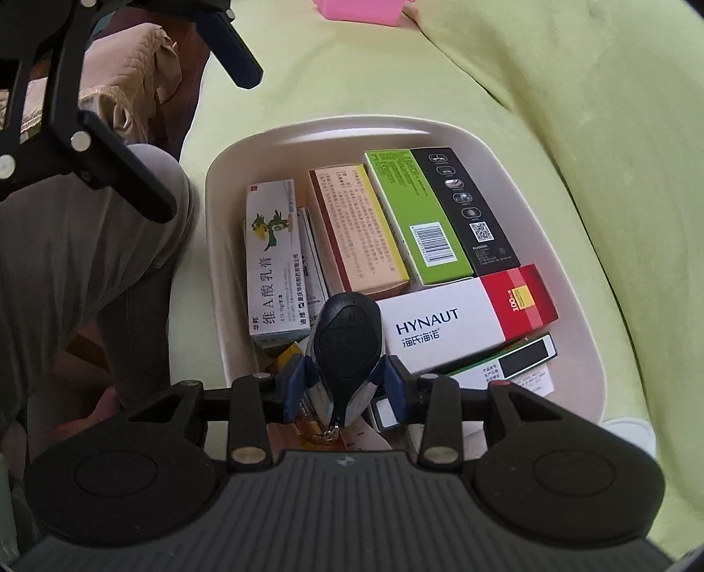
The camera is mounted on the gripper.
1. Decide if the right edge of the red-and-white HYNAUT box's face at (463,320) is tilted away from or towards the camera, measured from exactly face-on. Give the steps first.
Normal (right, down, forward): (0.15, -0.41, -0.90)
Result: Away.
